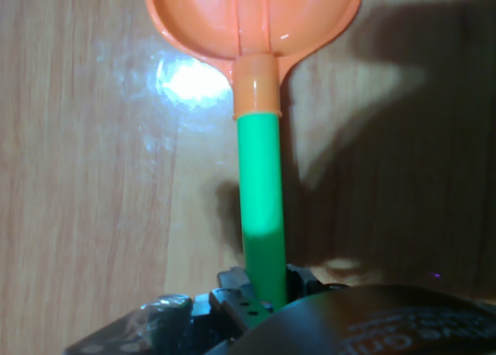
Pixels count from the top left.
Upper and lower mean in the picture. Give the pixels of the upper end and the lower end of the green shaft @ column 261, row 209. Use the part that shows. column 254, row 113 and column 269, row 309
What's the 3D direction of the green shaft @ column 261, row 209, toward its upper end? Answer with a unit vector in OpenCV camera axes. x=-0.07, y=-0.99, z=0.14
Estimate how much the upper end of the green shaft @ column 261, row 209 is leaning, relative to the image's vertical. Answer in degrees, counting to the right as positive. -4
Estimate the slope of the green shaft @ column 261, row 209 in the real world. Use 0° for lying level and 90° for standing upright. 21 degrees.
